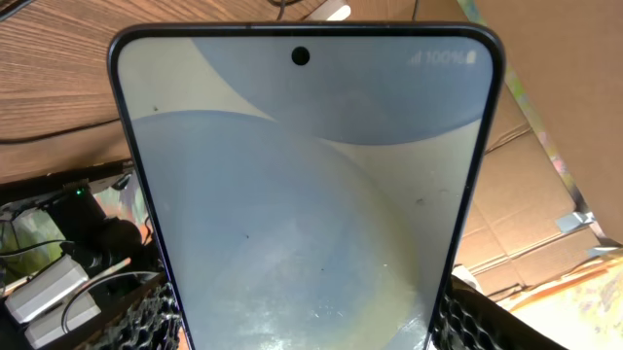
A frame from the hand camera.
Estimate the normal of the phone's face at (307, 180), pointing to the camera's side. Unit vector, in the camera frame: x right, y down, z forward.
x=-0.05, y=0.47, z=-0.88
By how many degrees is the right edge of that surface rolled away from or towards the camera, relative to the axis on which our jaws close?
2 deg towards the camera.
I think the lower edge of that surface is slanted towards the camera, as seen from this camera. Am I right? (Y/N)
N
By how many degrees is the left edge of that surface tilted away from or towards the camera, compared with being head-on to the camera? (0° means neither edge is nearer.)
4 deg away from the camera.
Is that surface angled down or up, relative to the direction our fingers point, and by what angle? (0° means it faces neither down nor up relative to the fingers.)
2 deg down.
